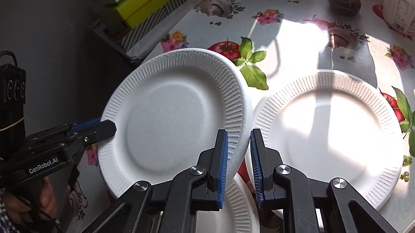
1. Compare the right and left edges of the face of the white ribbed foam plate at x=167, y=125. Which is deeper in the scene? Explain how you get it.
Normal (right, down, forward): x=-0.36, y=-0.36, z=-0.86
Result: Left
